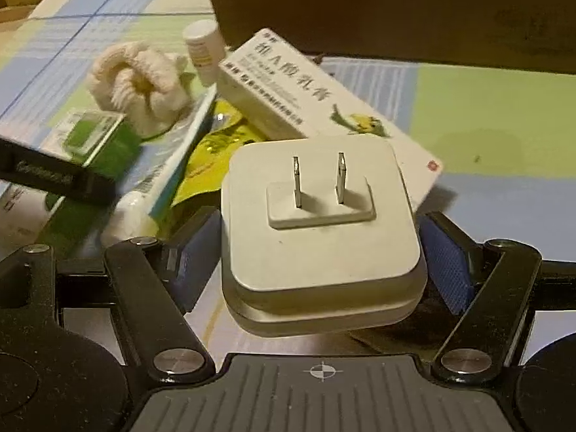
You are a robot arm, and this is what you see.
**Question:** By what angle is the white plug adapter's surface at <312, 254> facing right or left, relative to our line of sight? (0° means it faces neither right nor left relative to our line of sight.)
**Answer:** 4° left

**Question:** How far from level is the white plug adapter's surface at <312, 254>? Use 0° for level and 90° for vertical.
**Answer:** 6°

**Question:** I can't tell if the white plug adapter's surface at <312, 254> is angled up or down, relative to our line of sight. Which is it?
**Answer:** Up

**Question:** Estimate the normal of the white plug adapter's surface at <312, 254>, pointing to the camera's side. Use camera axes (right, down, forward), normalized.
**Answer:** (-0.10, -0.57, -0.82)

